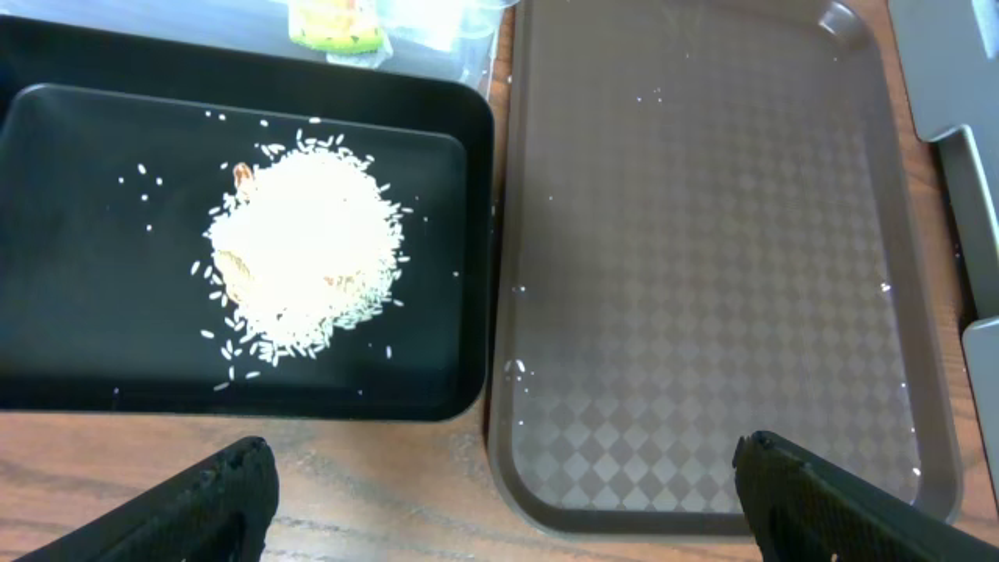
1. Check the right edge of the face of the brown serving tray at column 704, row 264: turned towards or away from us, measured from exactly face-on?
Away
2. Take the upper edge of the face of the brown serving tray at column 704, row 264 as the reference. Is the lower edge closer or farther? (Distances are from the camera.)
Closer
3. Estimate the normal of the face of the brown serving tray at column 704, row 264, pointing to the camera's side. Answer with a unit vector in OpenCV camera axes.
(0.19, -0.27, -0.94)
